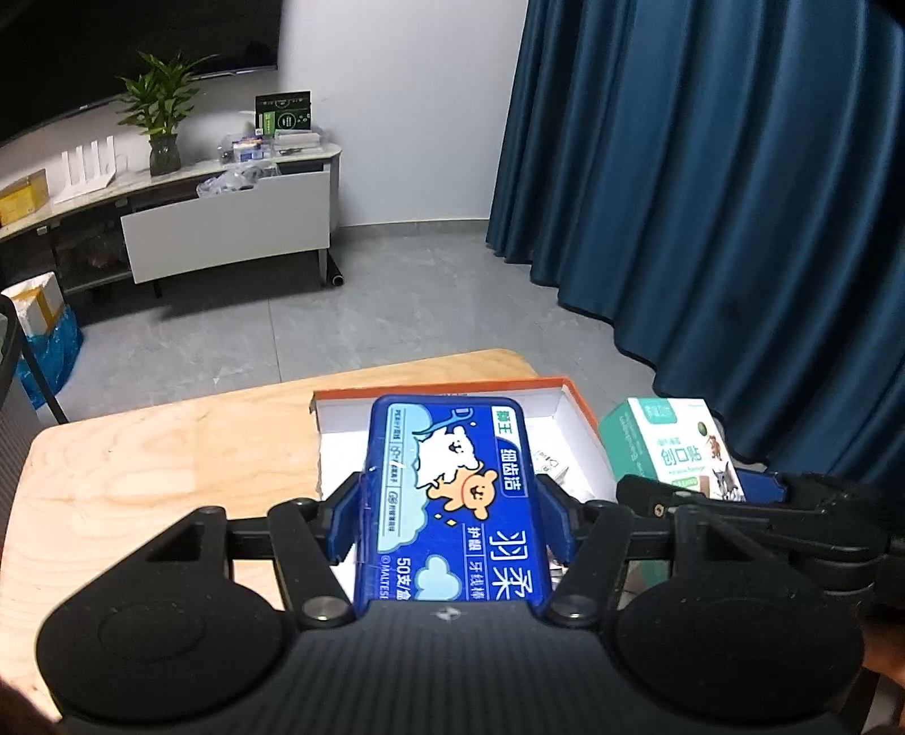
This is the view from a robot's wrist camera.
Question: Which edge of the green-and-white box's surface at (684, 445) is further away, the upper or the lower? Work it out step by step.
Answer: Normal (right, down, forward): x=0.30, y=-0.61, z=-0.73
Result: the upper edge

